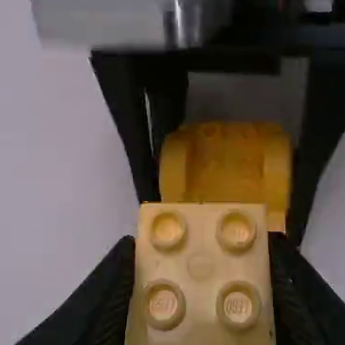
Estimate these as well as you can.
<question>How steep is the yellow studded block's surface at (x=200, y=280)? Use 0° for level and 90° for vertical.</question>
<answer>7°</answer>
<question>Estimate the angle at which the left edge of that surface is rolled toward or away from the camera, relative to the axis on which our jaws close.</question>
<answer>away by 1°</answer>
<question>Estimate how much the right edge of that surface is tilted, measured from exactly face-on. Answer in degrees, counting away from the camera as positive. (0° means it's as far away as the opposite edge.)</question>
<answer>-2</answer>
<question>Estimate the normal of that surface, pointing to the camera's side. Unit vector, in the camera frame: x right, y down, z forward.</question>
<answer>(-0.10, -0.36, -0.93)</answer>
